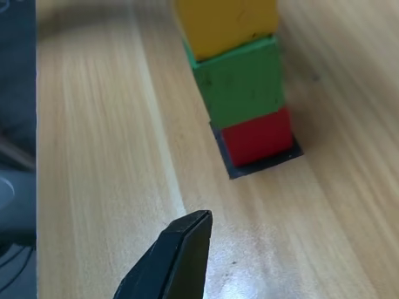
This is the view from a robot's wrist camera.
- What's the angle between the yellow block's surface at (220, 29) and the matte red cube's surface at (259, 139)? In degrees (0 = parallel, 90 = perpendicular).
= 2°
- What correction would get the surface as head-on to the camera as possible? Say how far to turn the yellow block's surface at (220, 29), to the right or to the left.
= turn it 16° left
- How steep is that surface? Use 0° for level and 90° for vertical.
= 88°
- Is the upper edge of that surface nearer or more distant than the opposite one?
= nearer
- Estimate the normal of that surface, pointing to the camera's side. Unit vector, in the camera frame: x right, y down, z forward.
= x=0.21, y=0.70, z=-0.69
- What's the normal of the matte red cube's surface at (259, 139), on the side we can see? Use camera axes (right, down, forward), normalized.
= x=0.20, y=0.72, z=-0.67
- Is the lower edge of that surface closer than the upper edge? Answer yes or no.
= no
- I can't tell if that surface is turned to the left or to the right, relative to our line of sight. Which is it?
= right
